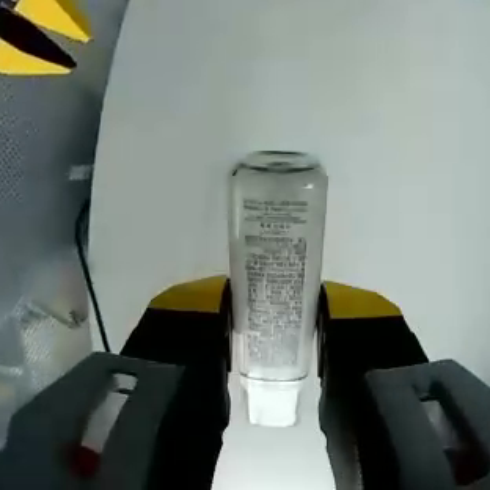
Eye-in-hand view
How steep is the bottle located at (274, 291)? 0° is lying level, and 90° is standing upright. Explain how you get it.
Ends: upper (279, 152); lower (268, 426)
Axis, lower to upper (right, down, forward): x=0.01, y=-0.90, z=-0.43
Up: x=-0.11, y=0.25, z=-0.96
Result: 11°.
